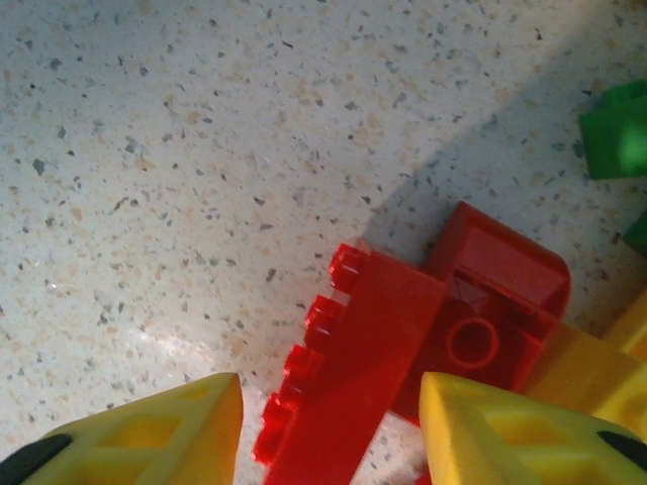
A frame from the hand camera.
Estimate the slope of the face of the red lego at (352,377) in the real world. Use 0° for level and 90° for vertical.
1°
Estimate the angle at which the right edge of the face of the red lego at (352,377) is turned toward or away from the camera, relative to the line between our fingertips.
0°
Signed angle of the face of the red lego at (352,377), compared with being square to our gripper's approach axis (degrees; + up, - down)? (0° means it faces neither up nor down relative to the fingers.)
20
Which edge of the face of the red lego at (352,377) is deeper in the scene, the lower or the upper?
the lower edge
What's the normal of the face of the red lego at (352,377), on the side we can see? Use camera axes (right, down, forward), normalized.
[-0.01, 0.11, -0.99]
